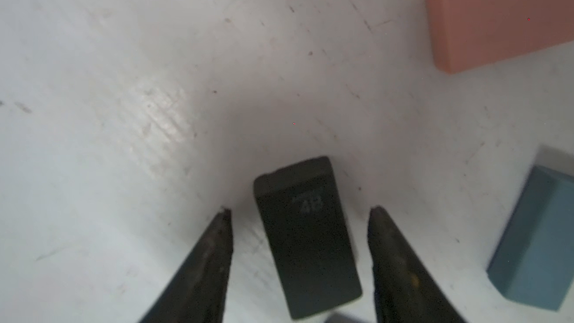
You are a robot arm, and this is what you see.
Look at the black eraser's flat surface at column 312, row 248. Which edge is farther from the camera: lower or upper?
the lower edge
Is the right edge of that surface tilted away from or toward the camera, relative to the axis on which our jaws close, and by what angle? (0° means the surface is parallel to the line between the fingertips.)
6° away from the camera
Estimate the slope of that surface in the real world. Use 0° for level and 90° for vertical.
2°
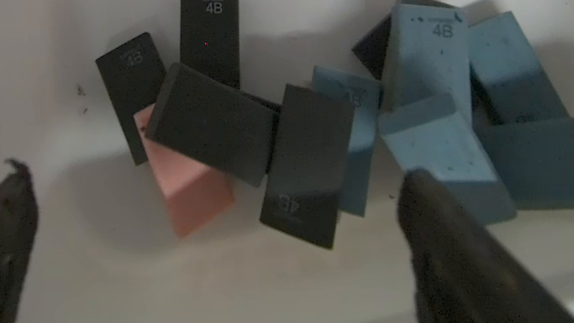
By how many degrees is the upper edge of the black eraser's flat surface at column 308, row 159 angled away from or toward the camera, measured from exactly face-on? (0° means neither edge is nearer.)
7° toward the camera
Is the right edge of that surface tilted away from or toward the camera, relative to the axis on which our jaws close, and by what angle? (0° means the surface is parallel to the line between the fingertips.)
10° toward the camera
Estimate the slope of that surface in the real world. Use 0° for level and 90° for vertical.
5°
